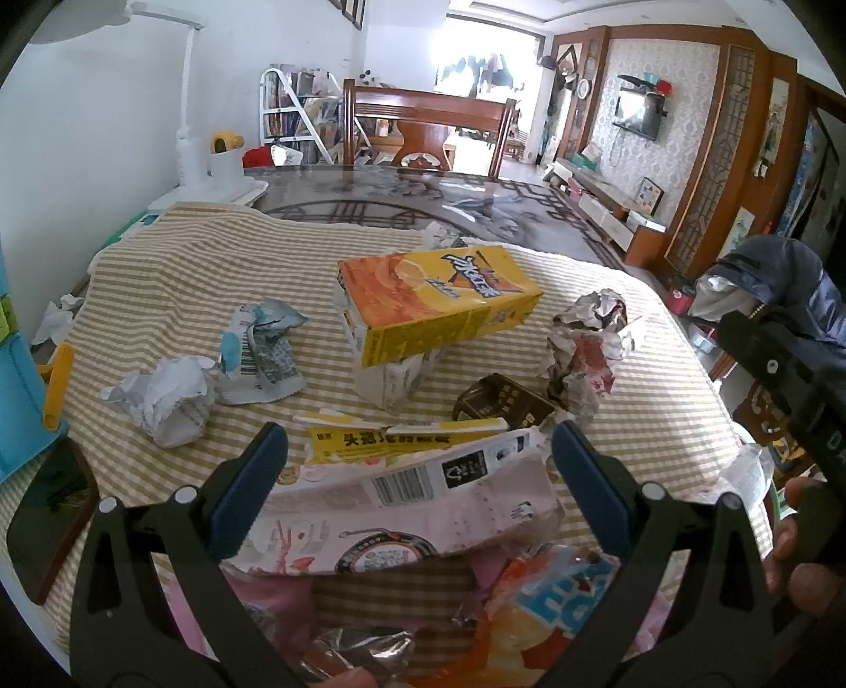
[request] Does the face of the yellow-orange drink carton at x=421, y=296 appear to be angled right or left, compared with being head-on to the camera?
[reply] right
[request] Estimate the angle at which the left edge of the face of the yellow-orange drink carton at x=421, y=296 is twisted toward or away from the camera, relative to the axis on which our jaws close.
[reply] 15 deg toward
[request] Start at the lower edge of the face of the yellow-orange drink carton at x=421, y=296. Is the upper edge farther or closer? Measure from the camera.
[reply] farther
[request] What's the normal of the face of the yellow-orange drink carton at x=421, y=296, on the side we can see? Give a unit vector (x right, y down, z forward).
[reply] [0.28, -0.60, -0.75]
